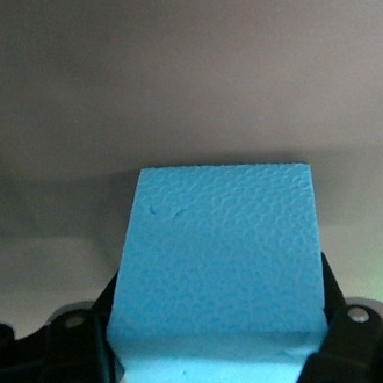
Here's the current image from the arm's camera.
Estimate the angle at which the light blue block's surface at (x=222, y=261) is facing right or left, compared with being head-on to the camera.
4 degrees left
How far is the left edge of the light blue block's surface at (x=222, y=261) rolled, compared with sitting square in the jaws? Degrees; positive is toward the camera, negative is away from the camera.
0
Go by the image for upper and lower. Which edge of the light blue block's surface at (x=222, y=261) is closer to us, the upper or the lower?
Lower
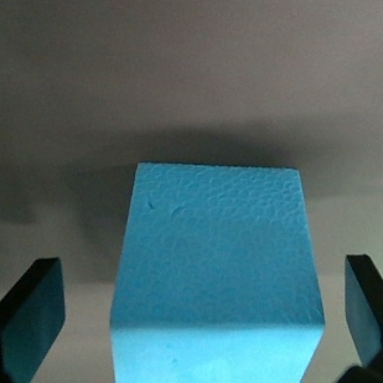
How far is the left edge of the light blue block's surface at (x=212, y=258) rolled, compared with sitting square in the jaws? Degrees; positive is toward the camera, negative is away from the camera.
5
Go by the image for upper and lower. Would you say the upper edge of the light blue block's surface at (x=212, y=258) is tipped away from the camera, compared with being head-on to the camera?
Yes
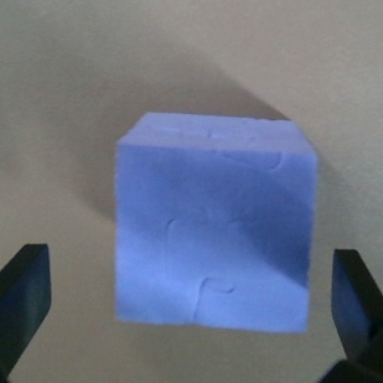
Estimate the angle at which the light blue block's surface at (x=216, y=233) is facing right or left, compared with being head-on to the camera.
3 degrees left
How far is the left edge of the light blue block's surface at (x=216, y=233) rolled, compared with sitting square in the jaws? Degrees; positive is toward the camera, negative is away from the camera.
-2
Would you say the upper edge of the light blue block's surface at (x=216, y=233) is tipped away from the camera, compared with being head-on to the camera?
No
